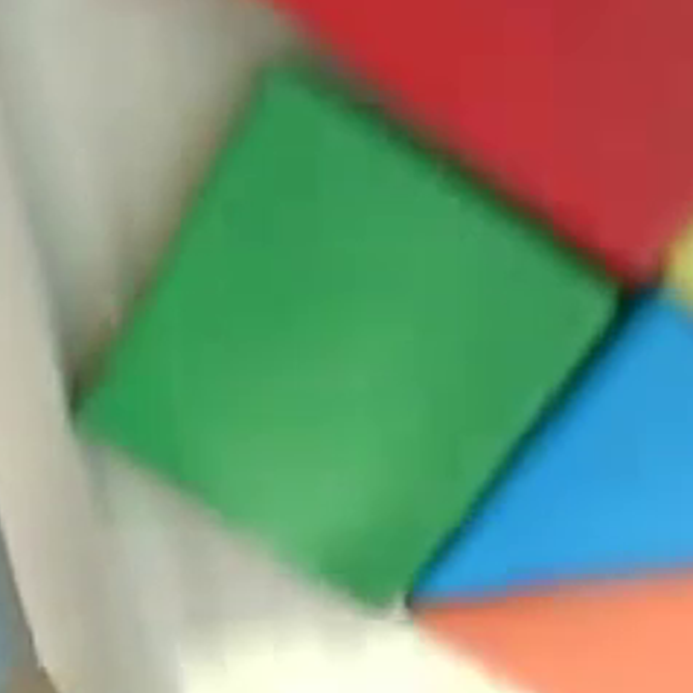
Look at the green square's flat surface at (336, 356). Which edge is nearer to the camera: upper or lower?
The upper edge
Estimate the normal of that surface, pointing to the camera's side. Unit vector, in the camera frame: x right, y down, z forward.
(0.01, 0.27, -0.96)
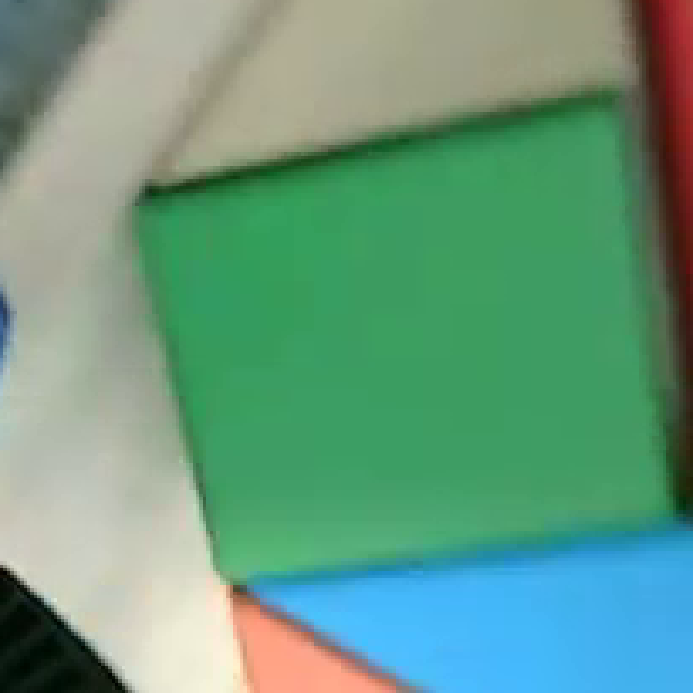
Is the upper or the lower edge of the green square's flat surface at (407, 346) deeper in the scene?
The lower edge
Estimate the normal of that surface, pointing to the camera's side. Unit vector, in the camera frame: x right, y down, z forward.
(0.16, 0.38, -0.91)
